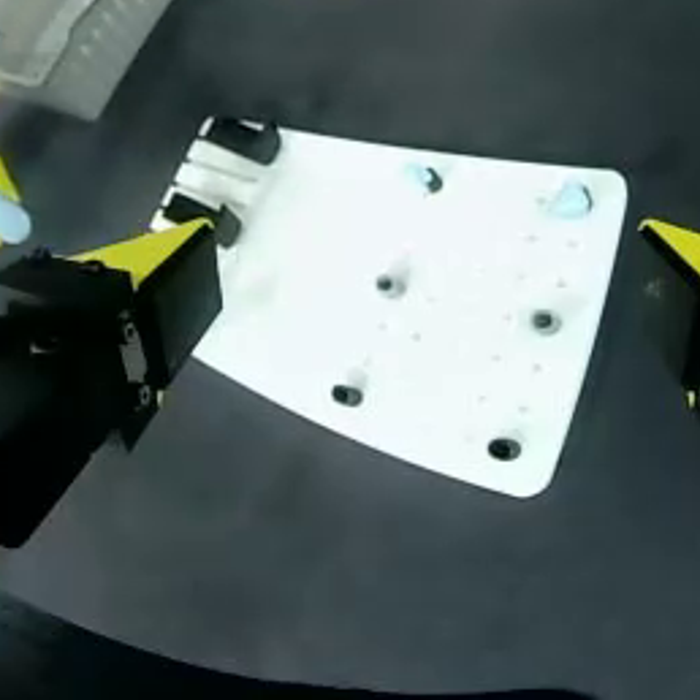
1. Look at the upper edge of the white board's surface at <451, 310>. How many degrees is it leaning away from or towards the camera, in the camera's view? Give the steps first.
Normal (right, down, forward): (-0.49, -0.19, -0.85)
Result: away by 15°
